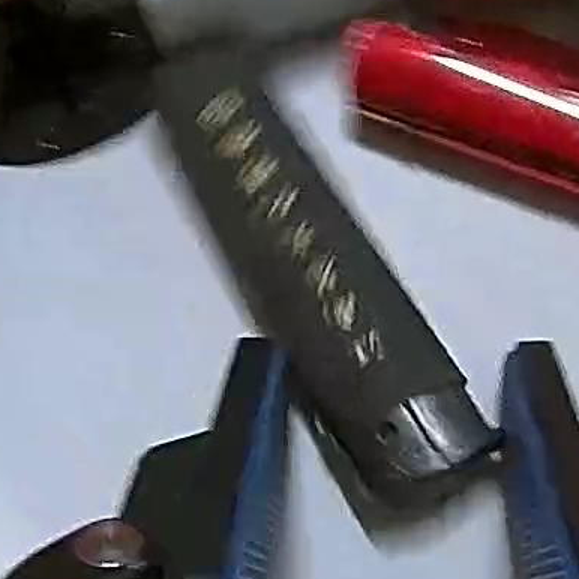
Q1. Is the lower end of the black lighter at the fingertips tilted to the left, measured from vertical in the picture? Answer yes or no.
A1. no

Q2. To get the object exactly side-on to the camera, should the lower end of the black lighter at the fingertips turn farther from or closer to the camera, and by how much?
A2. turn it 27 deg farther from the camera

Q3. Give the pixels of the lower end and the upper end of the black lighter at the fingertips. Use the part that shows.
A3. (x=449, y=498) and (x=179, y=50)

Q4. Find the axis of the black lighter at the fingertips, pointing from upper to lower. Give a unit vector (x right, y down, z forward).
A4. x=0.46, y=0.79, z=-0.41

